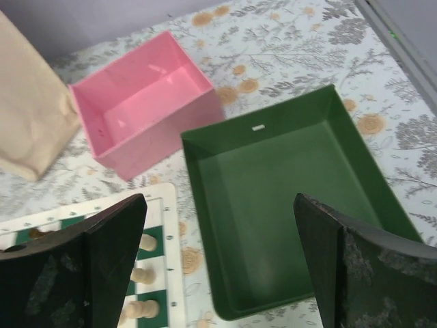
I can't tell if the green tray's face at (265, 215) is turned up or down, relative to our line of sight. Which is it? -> up
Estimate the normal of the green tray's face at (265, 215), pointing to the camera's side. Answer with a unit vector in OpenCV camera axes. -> (-0.23, -0.44, -0.87)
